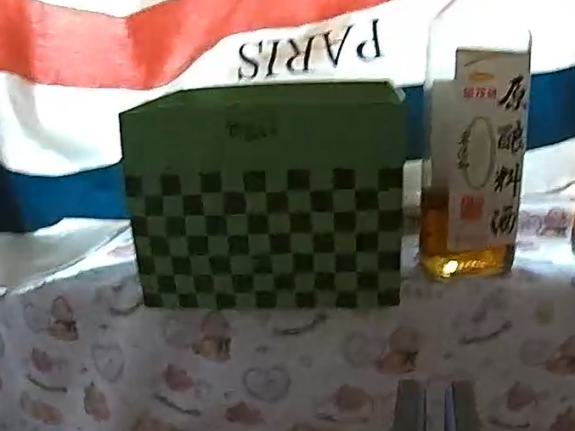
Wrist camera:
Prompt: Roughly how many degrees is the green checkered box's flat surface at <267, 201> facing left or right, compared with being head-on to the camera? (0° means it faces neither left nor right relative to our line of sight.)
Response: 9 degrees left

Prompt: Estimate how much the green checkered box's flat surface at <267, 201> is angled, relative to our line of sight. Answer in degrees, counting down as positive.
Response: 19

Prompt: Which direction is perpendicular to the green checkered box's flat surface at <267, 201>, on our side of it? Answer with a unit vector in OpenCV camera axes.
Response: (-0.12, 0.34, -0.93)

